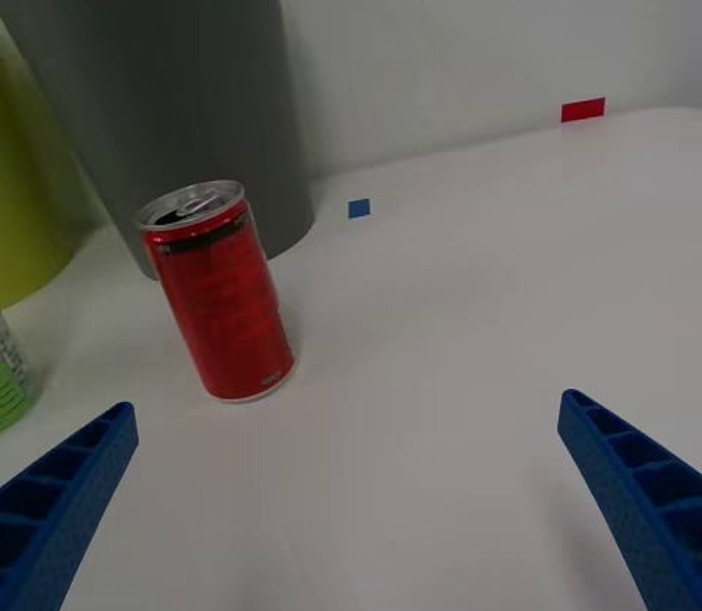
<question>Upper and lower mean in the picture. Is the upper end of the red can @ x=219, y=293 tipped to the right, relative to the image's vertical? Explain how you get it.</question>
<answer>Ends: upper x=182, y=188; lower x=257, y=397
Result: no</answer>
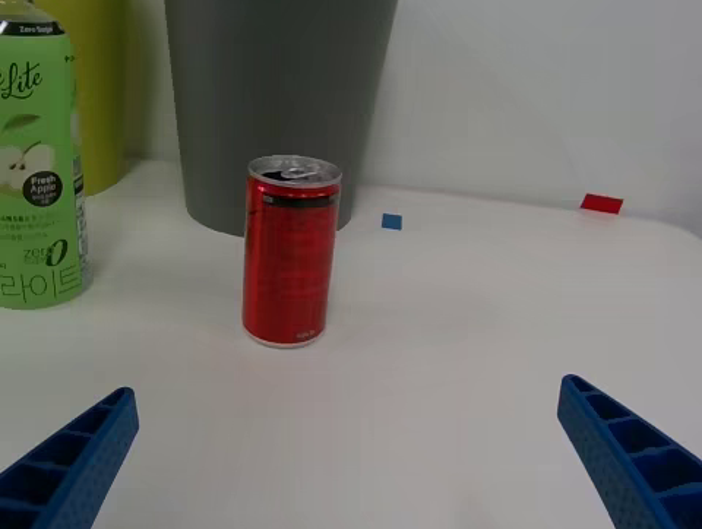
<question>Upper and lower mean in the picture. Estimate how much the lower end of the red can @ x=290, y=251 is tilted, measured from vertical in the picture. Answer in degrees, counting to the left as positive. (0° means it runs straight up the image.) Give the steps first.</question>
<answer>Ends: lower x=284, y=347; upper x=296, y=156
Result: 4</answer>
